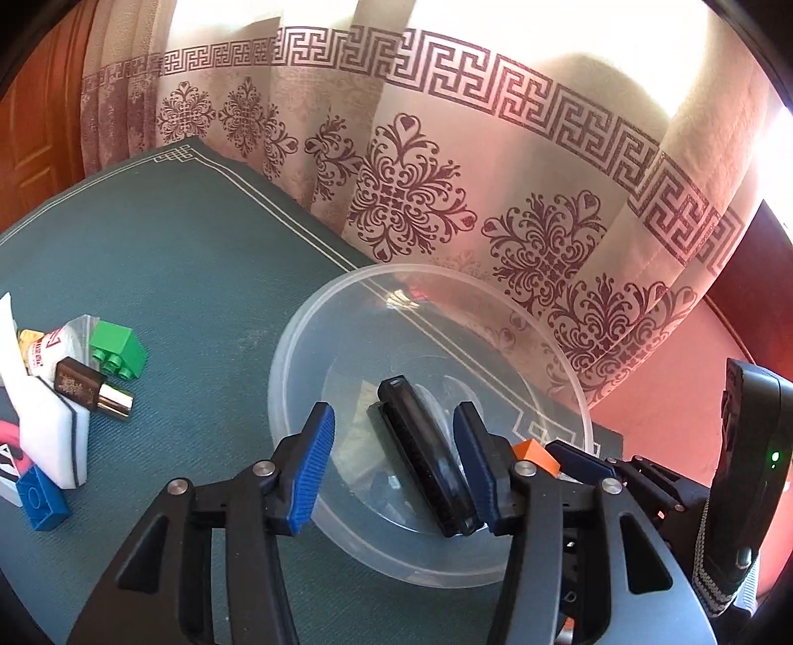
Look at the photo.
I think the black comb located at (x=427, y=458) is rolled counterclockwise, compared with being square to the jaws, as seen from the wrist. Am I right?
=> Yes.
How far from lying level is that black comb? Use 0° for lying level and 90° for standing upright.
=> 3°.
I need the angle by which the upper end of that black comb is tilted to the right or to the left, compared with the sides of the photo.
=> 27° to the left.
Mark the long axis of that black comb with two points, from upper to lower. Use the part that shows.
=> (x=388, y=378) and (x=467, y=536)
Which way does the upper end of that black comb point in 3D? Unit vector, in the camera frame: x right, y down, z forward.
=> x=-0.42, y=-0.79, z=0.45
